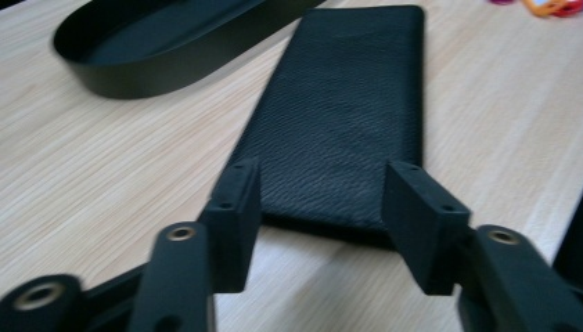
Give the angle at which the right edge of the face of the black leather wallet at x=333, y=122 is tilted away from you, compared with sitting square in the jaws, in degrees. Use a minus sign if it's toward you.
-6
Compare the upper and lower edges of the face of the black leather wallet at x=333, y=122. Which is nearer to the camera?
the lower edge
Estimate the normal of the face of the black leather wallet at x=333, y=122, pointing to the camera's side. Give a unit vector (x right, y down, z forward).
x=-0.11, y=-0.60, z=-0.79
